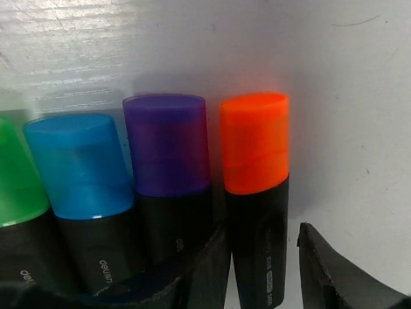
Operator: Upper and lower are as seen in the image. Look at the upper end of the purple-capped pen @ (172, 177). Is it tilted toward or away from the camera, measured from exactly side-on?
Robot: toward the camera
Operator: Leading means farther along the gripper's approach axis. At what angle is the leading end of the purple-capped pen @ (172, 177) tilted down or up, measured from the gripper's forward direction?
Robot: 67° up
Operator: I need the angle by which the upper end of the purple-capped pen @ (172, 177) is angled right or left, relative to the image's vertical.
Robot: 7° left
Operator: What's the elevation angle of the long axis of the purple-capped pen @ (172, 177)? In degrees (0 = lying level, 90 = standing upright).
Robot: 2°
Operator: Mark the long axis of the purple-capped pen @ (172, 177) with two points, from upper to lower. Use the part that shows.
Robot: (163, 94) and (182, 258)
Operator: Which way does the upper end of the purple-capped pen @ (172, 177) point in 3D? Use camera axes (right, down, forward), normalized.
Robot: [-0.05, -0.93, -0.37]
